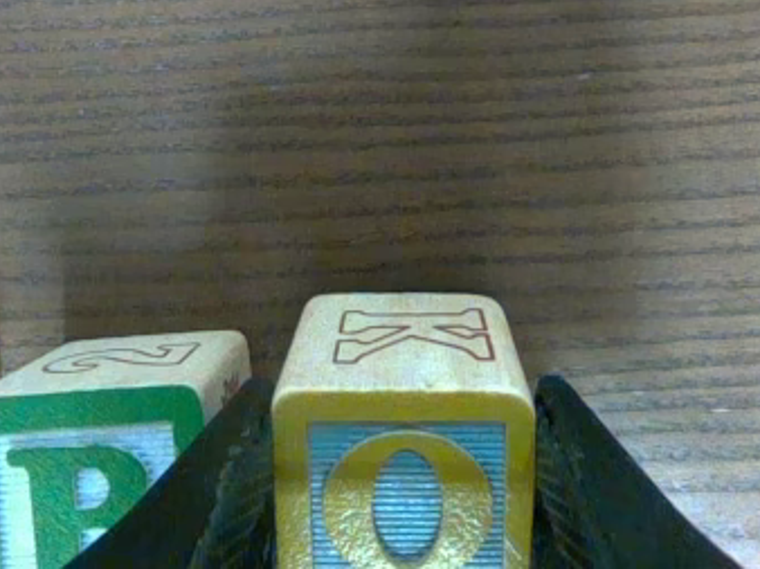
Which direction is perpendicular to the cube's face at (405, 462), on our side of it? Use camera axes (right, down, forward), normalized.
[-0.02, 0.17, -0.99]
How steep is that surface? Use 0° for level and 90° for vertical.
1 deg
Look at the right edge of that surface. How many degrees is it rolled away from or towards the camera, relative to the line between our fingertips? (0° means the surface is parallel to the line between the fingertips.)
0 deg
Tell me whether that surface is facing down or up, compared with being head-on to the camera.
down
